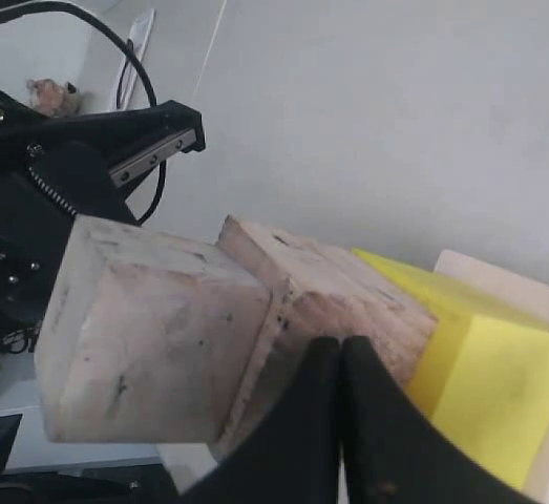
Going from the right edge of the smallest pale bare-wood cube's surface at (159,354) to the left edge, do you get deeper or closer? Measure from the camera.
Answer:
Closer
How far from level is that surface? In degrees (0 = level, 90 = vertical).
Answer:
87 degrees
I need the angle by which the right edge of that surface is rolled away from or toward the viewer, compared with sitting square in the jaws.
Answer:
Away from the viewer by 31 degrees
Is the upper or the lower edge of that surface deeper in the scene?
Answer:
The lower edge
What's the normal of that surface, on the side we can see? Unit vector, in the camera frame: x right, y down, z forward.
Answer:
x=0.42, y=0.25, z=-0.87
